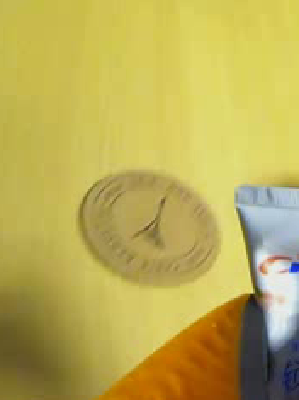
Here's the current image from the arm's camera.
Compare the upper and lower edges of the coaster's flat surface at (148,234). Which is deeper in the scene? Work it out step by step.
Normal (right, down, forward): [0.27, -0.51, -0.81]
Result: the upper edge
